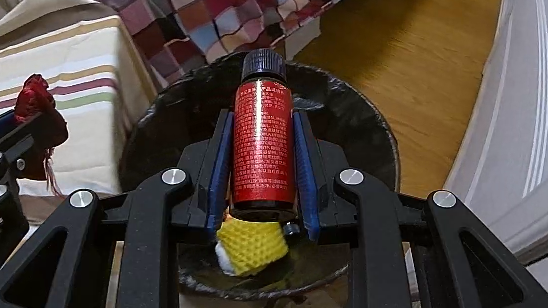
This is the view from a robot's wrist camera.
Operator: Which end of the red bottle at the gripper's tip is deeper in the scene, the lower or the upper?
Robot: Upper
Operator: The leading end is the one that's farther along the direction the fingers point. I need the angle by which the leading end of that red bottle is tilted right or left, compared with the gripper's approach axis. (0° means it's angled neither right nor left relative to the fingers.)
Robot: 0 degrees
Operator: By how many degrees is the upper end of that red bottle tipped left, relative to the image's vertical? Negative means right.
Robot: 0
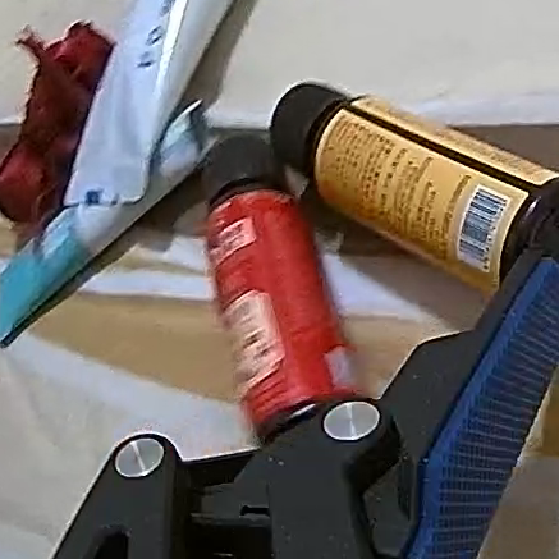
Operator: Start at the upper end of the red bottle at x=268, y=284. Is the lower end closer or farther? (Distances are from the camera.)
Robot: Closer
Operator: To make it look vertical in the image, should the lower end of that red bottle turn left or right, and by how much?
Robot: Turn it 14 degrees left
